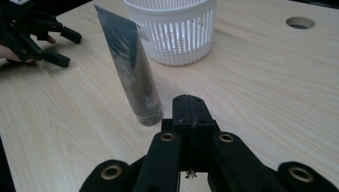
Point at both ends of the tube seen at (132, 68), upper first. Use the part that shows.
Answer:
(109, 1) and (152, 125)
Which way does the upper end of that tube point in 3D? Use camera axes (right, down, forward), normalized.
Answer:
(-0.14, -0.71, -0.69)
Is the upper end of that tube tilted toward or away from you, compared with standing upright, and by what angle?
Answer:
6° away from me
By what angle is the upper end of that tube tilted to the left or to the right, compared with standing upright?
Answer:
1° to the right
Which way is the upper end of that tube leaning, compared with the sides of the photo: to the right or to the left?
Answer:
to the left
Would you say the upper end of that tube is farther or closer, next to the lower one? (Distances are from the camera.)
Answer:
closer
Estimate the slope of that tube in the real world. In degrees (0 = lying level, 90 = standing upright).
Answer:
84°
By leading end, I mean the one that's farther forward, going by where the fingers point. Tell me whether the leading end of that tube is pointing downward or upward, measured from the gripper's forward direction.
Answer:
downward
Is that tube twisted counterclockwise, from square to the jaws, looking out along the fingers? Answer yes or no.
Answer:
yes
